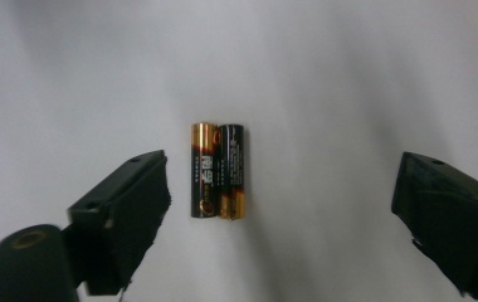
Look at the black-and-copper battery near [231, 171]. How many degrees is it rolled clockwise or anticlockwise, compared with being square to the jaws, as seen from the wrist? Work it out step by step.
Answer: Ends: upper [230, 125]; lower [232, 219]
Axis, lower to upper (right, down, forward): (-0.02, -1.00, 0.07)
Fingers: (0.04, -0.31, 0.95)
Result: anticlockwise by 2 deg
